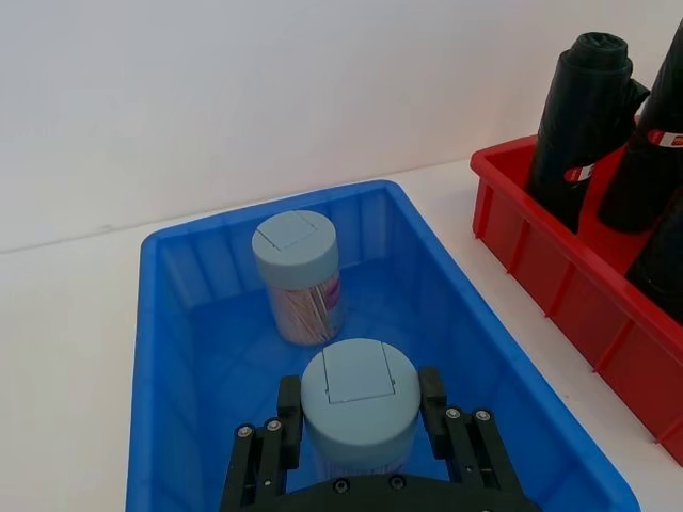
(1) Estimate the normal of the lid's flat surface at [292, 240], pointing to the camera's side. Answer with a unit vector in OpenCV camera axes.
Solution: (-0.01, -0.70, -0.72)
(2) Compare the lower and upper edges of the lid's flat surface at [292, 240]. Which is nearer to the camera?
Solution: the lower edge
